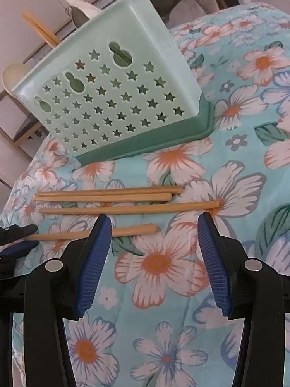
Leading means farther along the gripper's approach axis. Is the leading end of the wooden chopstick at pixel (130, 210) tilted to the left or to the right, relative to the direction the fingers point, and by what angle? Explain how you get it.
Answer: Ends: left (38, 210); right (223, 204)
Axis, right to left (right, down, forward): [-0.80, 0.08, 0.59]
Fingers: [0.04, -0.38, 0.92]
Result: 59 degrees left
